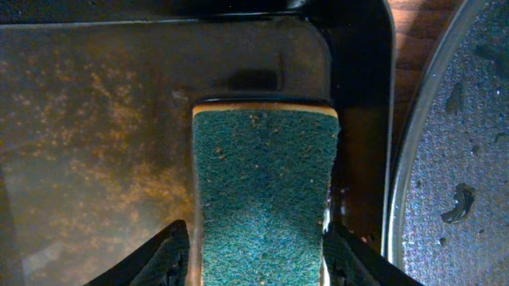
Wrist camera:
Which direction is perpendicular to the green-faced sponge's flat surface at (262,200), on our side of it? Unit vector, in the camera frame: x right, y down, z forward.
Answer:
[0.01, 0.15, -0.99]
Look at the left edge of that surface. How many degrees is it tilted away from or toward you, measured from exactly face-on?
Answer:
2° toward
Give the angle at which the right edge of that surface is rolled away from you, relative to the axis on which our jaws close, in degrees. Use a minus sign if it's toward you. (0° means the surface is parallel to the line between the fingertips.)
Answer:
1
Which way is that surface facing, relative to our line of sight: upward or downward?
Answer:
down
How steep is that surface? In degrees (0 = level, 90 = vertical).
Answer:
4°
